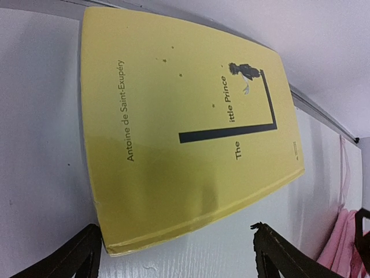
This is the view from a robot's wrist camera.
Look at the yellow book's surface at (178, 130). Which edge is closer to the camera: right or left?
Left.
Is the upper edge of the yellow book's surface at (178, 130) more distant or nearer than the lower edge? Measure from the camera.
More distant.
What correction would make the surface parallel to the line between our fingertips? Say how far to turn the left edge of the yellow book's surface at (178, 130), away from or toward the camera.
Turn it 30° away from the camera.
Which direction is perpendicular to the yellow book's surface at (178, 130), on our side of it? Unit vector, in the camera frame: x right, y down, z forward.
x=0.52, y=-0.14, z=-0.84
